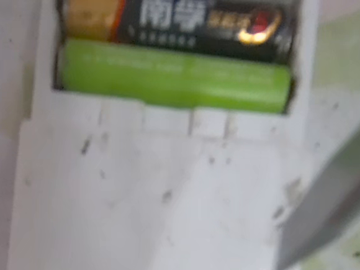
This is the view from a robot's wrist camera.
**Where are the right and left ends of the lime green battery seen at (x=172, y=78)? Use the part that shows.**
(x=289, y=92) and (x=58, y=64)

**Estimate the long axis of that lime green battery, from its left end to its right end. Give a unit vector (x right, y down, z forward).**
[0.99, 0.14, 0.01]

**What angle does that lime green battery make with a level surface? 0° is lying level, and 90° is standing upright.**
10°.

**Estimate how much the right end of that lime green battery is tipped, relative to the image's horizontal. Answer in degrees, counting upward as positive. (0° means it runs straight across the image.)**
-7

